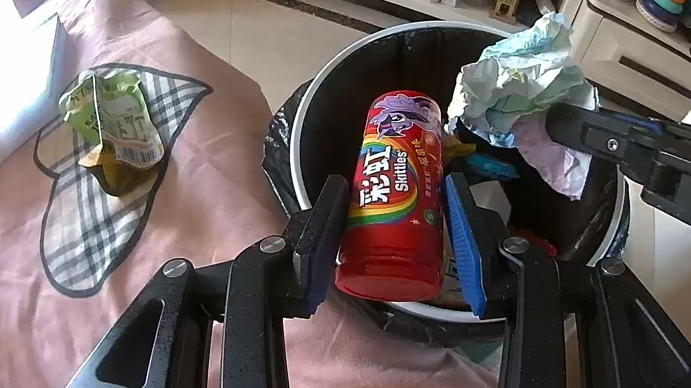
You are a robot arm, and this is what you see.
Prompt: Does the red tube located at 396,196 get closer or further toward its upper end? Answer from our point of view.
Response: Further.

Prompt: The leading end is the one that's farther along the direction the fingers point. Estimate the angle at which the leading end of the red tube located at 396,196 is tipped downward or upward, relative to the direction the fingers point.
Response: 27 deg up.

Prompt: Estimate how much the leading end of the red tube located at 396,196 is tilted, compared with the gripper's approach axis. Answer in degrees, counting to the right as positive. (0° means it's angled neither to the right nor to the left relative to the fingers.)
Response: 3

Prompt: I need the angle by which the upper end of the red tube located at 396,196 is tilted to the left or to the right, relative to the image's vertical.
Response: 3 deg right.

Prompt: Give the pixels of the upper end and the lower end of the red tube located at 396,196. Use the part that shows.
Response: 401,90 and 391,300

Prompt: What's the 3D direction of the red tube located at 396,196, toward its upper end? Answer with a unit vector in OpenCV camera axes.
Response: [0.14, -0.85, 0.51]

